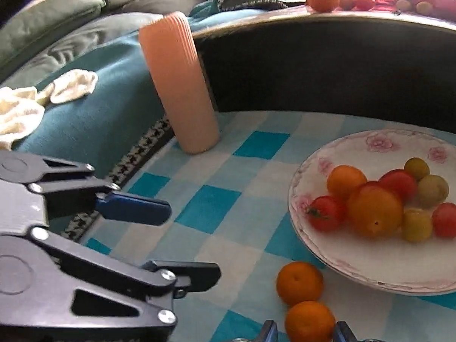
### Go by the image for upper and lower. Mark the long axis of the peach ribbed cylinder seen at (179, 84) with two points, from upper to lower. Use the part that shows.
(154, 21) and (207, 149)

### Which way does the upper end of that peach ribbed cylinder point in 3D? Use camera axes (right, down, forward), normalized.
[-0.33, -0.75, -0.58]

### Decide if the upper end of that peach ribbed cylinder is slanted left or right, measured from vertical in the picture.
Left

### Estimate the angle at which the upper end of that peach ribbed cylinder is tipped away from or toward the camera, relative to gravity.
Toward the camera by 2 deg

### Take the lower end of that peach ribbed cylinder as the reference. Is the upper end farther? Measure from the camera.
No

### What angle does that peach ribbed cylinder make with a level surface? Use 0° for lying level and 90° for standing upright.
88 deg

